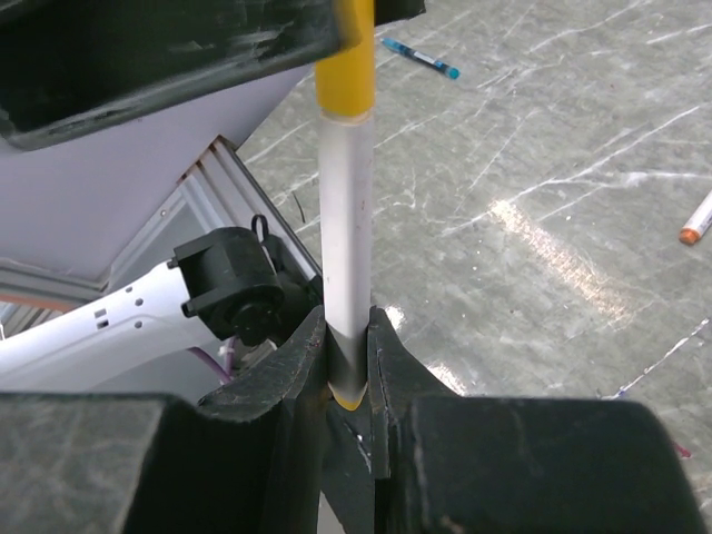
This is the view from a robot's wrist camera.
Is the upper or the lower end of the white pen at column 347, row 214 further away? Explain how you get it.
Ends: lower column 350, row 408; upper column 344, row 0
Axis, upper to lower (right, down, forward): (0.00, 0.84, 0.54)
Result: lower
